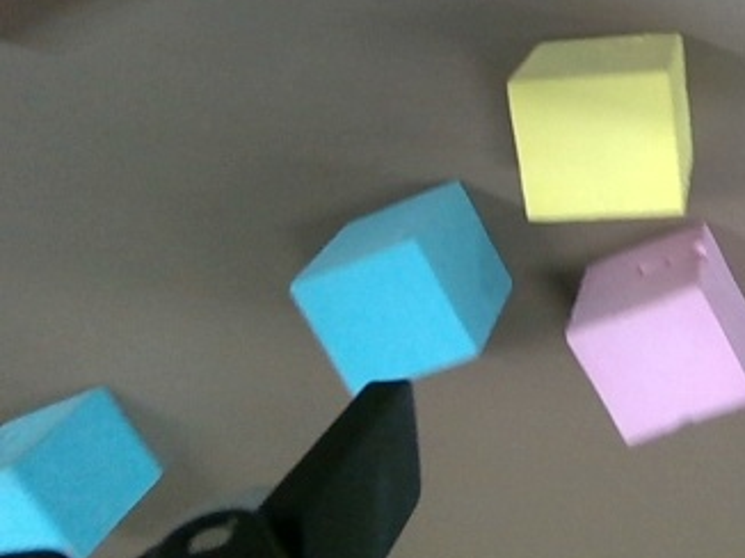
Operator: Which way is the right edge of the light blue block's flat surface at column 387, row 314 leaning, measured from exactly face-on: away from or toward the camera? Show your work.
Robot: Normal (right, down, forward): [-0.37, 0.46, -0.81]
Result: toward
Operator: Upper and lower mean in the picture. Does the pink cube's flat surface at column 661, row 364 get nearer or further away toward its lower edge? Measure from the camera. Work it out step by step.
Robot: Normal (right, down, forward): [-0.37, 0.47, -0.80]
Result: further away
